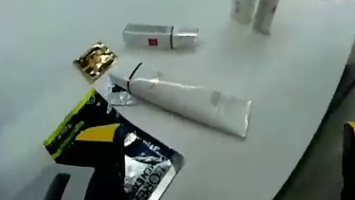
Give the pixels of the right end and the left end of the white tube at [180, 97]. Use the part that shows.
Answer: [250, 121] and [113, 67]
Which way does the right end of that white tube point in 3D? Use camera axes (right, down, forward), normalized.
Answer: [0.92, 0.36, -0.13]
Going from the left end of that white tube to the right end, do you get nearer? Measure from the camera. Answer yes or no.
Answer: yes
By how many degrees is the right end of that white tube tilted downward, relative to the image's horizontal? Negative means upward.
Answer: 22
